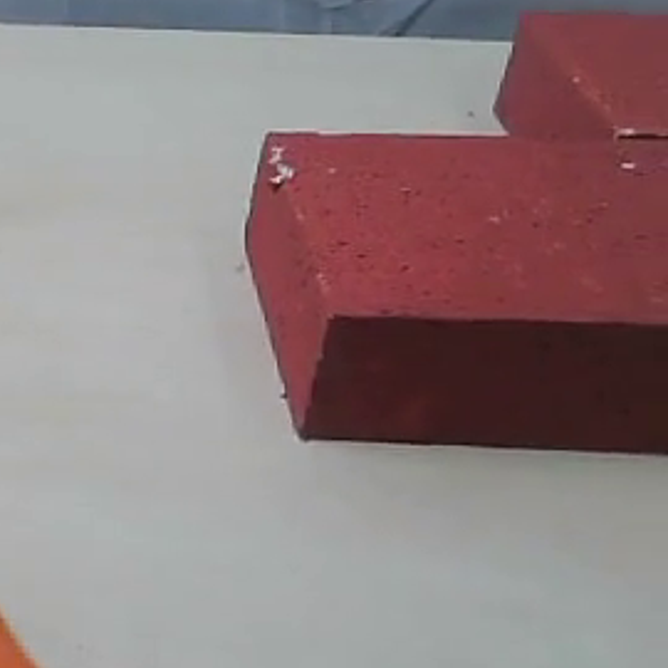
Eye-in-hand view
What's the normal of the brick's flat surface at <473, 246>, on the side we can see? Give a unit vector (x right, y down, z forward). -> (0.18, -0.80, -0.57)
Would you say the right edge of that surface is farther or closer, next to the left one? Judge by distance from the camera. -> Farther.
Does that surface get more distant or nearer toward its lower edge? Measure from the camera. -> Nearer.
